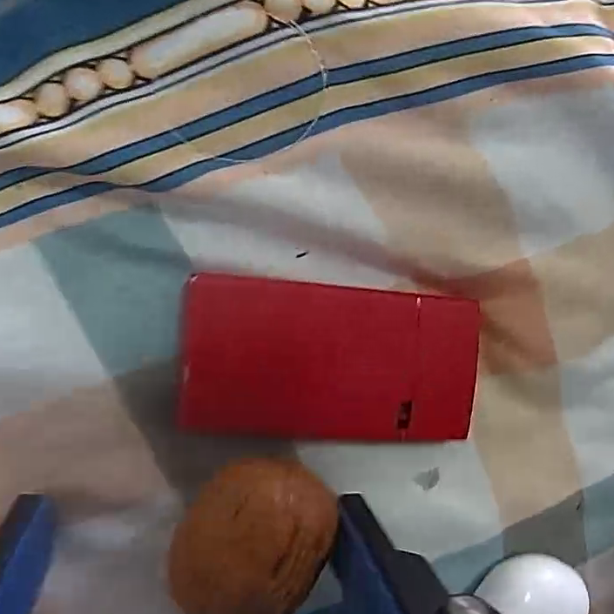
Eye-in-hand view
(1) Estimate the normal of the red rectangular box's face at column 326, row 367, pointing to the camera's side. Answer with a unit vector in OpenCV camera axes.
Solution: [0.20, 0.02, -0.98]
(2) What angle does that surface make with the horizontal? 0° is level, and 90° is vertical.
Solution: 2 degrees
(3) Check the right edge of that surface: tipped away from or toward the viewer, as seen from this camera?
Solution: away
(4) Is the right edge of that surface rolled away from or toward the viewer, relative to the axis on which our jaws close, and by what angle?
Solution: toward by 2 degrees
